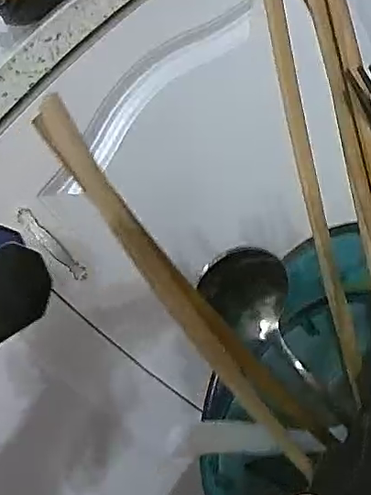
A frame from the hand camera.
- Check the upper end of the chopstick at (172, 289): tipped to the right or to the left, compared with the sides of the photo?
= left
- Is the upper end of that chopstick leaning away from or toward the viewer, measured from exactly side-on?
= toward
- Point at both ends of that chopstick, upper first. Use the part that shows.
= (43, 98) and (325, 465)
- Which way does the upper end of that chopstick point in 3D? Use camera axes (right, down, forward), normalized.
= [-0.58, -0.77, -0.28]
